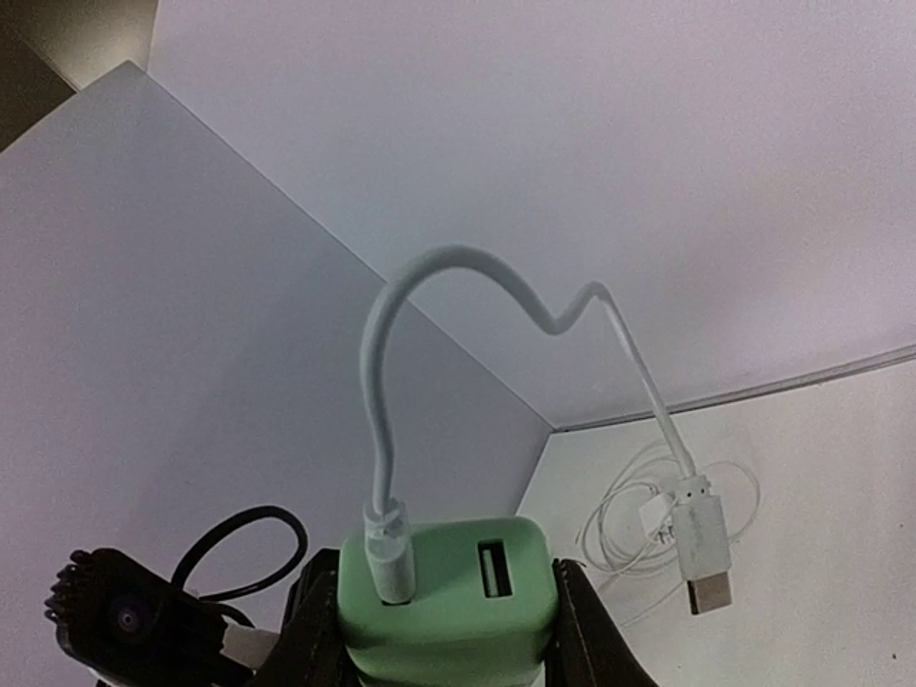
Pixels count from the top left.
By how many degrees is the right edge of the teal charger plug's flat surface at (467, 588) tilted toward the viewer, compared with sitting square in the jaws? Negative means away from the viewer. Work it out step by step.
Normal (right, down, forward): (0.01, -0.72, -0.69)
Line between the fingertips: (1.00, -0.02, 0.03)
Result: 0
